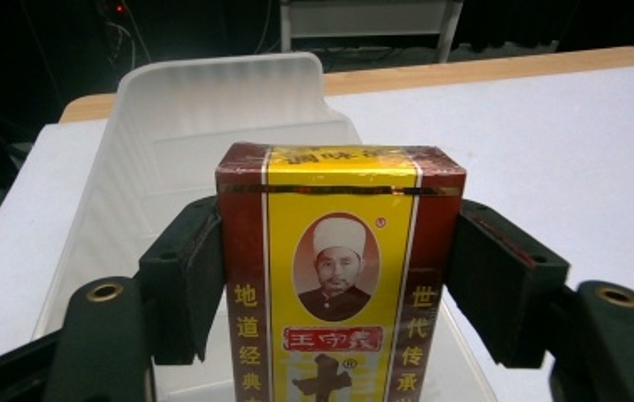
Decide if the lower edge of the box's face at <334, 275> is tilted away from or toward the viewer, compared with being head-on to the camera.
Away.
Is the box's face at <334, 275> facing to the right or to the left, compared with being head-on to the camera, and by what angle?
Right by 6°.
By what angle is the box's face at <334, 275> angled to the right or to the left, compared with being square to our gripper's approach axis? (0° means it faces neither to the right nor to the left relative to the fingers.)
Right by 1°.
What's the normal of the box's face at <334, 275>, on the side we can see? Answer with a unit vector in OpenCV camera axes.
x=0.06, y=0.26, z=-0.96
